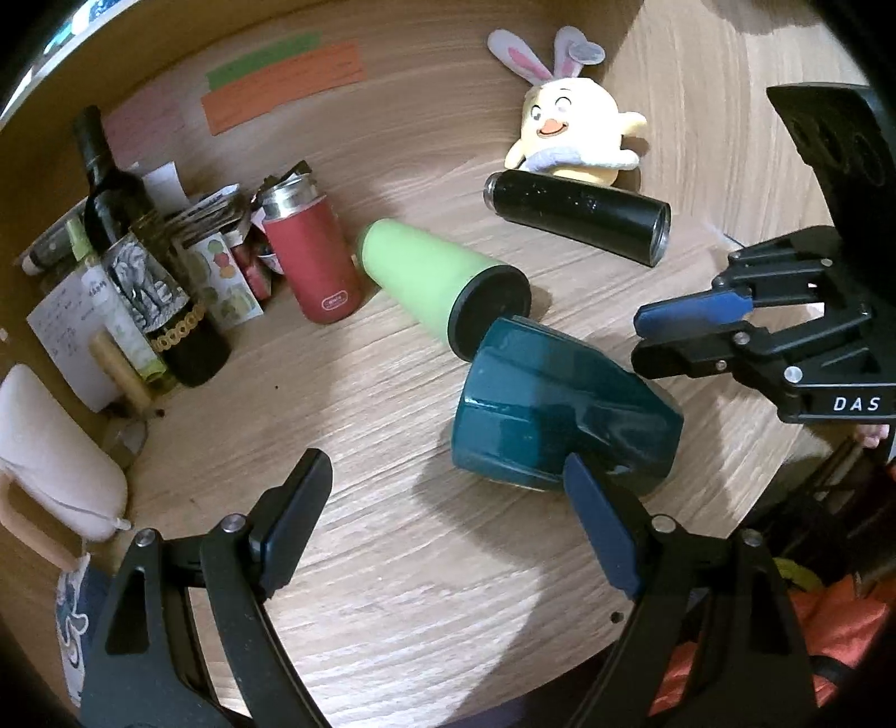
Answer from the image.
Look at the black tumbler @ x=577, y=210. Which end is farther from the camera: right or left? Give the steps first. Ends: left x=484, y=188; right x=667, y=241
Axis, right to left (right, down, forward): (-0.65, -0.47, 0.60)
Result: Left.
